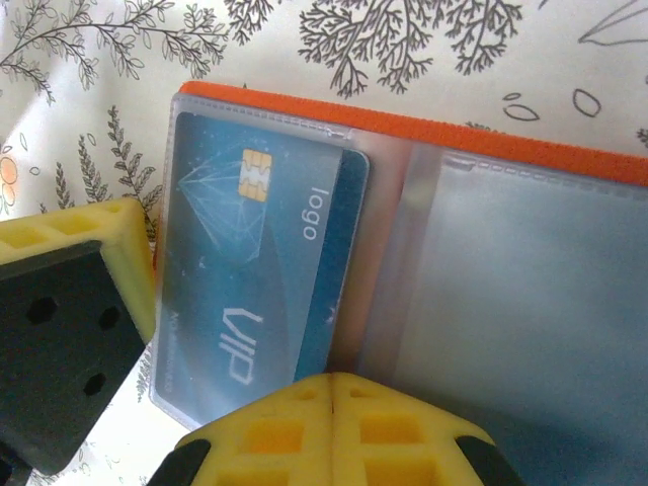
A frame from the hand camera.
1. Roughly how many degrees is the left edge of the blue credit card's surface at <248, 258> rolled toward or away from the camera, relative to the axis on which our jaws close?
28° away from the camera.
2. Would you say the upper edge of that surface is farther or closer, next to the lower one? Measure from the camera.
Closer.
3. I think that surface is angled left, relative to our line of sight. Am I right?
Yes.
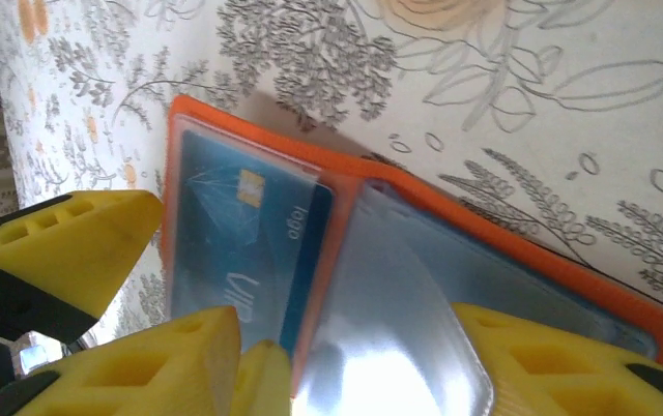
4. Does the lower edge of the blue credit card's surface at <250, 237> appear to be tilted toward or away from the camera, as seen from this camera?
Away from the camera.
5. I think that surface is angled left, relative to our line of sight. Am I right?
Yes.
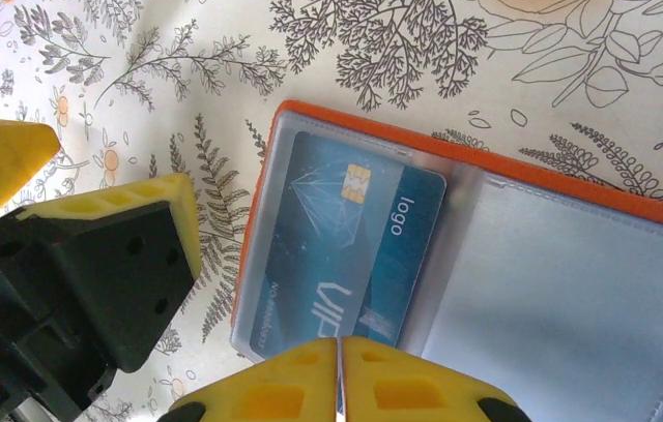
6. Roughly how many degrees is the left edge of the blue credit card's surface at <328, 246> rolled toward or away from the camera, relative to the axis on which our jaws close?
33° away from the camera.
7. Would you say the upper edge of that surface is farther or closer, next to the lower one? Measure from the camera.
Closer.
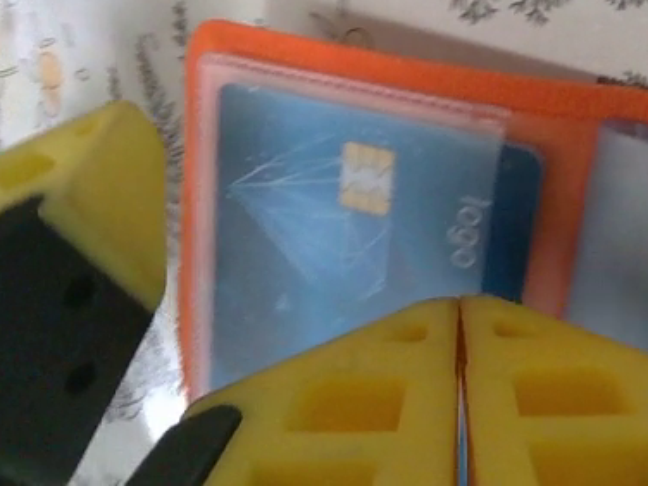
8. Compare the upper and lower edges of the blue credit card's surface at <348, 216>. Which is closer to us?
The upper edge.
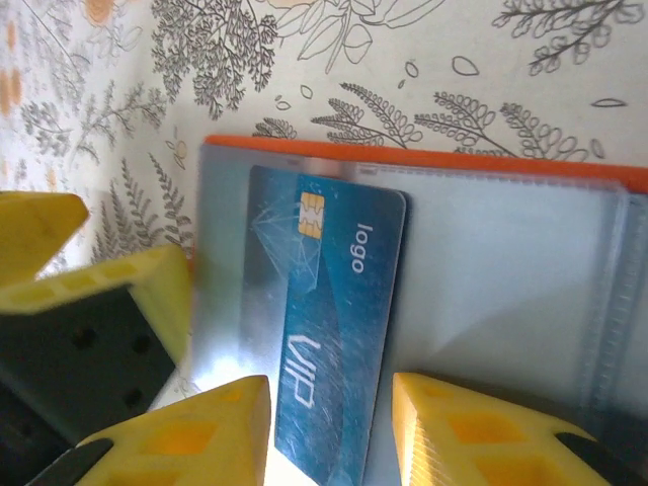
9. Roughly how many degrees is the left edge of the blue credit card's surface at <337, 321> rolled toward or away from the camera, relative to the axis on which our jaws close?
41° away from the camera.
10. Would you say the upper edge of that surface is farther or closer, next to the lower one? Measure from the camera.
Closer.
